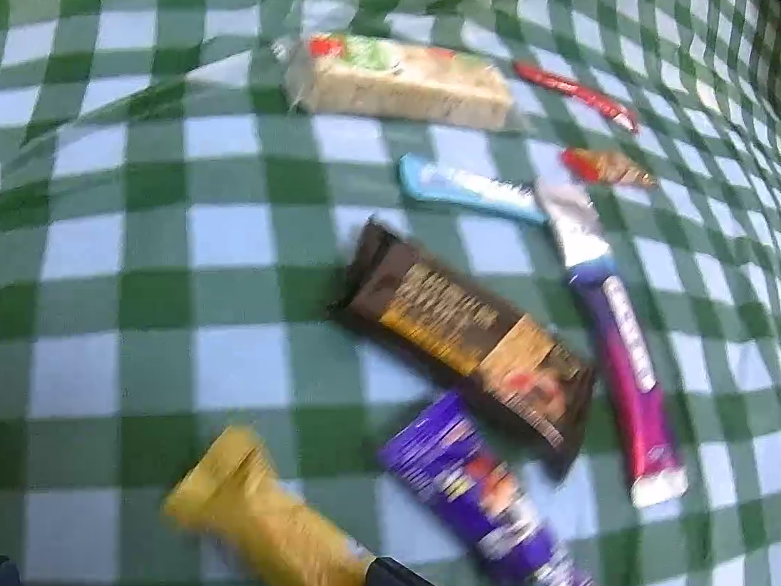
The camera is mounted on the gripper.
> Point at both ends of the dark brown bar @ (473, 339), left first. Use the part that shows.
(346, 252) and (591, 436)
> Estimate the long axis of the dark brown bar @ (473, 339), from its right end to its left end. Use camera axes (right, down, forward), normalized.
[-0.84, -0.54, 0.07]
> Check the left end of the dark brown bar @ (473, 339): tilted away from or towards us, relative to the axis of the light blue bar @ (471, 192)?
Away from us
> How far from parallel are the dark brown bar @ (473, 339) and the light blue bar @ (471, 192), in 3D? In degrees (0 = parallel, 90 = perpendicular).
32°
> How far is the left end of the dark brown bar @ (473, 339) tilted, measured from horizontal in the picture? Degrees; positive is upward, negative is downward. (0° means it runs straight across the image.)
37
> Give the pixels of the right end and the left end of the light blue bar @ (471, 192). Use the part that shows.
(547, 213) and (394, 174)
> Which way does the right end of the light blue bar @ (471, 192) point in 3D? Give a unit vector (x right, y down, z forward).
[0.95, 0.13, 0.28]
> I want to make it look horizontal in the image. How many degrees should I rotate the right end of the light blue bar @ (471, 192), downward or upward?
Turn it 14° upward
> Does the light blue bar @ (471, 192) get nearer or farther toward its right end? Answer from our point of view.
Farther
